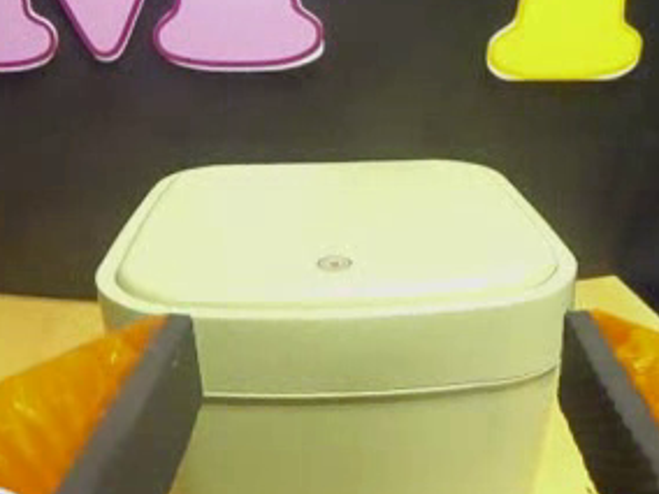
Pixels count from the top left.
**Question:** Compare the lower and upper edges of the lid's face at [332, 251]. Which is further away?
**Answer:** upper

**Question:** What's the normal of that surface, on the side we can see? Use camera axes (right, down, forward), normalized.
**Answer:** x=-0.03, y=-0.91, z=-0.40

